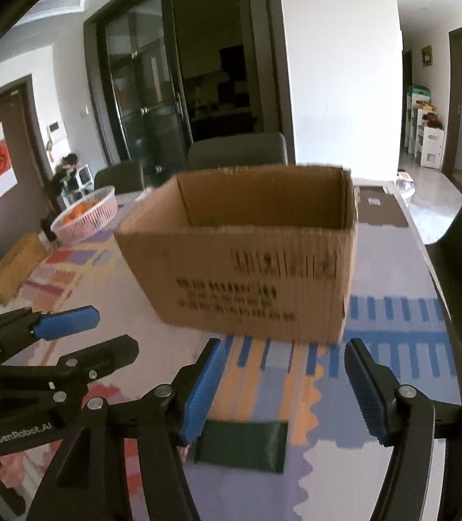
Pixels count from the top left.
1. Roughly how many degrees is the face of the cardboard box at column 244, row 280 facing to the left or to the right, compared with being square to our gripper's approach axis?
12 degrees to the left
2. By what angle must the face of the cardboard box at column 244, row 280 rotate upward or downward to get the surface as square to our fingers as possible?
turn it 30 degrees upward
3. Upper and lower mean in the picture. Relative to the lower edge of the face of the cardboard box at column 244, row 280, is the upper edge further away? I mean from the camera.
nope
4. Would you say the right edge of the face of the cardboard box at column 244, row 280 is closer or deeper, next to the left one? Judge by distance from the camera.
closer
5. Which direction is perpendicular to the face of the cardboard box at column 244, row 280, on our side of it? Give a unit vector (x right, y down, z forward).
[-0.33, 0.65, -0.68]
